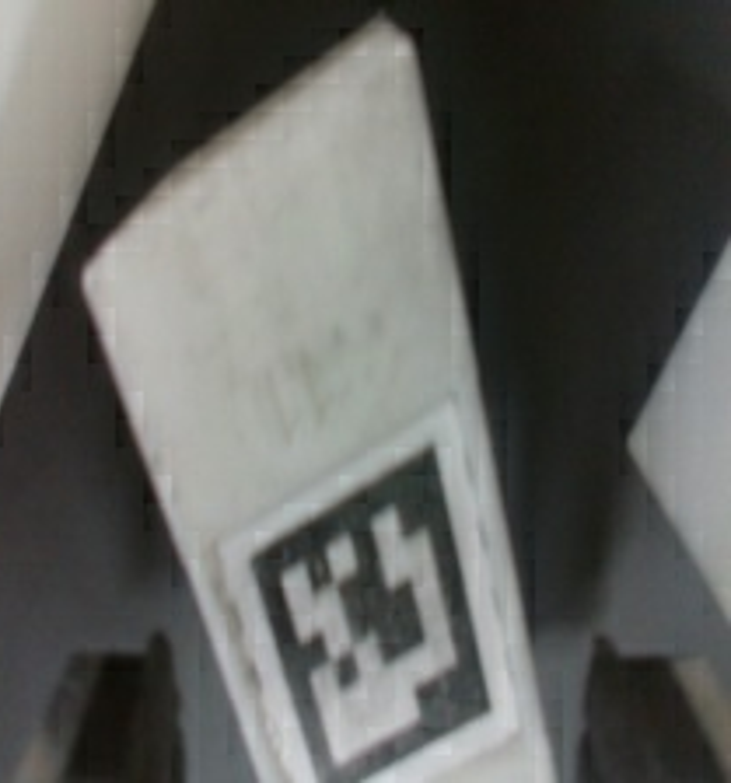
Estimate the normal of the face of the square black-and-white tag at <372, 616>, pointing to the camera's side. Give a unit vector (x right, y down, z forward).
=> (0.06, 0.41, -0.91)
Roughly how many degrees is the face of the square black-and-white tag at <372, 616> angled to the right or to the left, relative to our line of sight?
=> right by 5 degrees
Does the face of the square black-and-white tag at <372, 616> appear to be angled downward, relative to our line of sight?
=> yes
